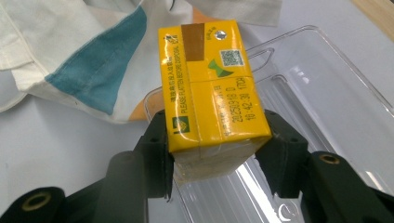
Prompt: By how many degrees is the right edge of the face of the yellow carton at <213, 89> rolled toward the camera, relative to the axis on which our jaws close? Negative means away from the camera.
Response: 2

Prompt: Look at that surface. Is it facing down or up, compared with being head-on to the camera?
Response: up

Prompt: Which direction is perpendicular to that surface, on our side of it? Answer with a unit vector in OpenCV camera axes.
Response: (-0.02, -0.33, -0.94)

